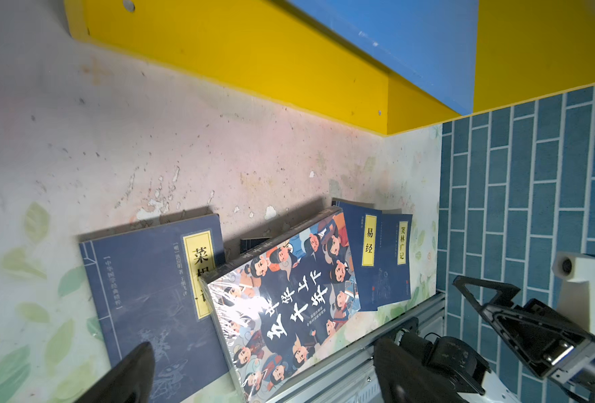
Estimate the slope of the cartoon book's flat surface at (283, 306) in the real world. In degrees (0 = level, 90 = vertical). 2°
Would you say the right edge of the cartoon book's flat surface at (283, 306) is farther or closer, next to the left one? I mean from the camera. Farther
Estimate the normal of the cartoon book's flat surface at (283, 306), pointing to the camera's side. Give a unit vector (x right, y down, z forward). (0.68, -0.04, -0.73)
